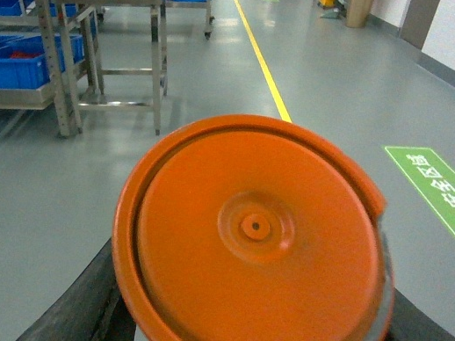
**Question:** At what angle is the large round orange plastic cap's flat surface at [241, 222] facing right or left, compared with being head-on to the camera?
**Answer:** 9° right

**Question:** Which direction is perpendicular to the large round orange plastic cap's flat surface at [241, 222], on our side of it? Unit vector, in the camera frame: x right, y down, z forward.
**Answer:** (0.12, -0.05, -0.99)

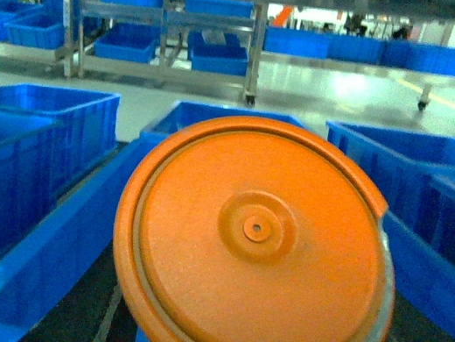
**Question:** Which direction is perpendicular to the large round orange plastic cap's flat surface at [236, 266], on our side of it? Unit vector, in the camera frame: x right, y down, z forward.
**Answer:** (0.14, -0.18, -0.97)

